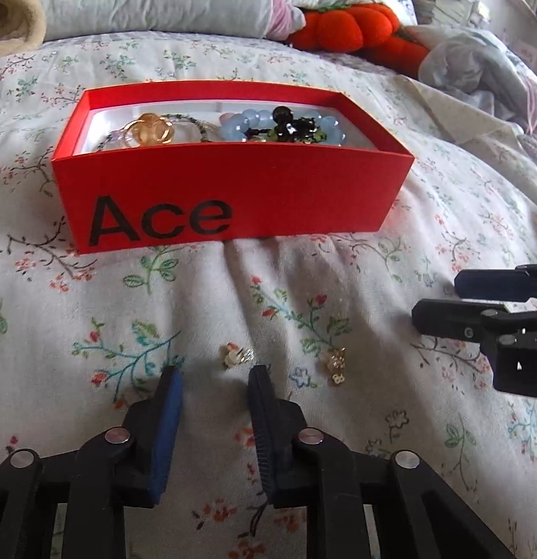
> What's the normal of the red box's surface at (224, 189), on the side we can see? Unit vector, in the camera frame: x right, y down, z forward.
x=0.27, y=0.78, z=-0.56
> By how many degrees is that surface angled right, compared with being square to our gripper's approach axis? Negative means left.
13
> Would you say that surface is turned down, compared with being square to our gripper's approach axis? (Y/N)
Y
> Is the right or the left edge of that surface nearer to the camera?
left
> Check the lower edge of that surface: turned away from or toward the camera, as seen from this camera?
away
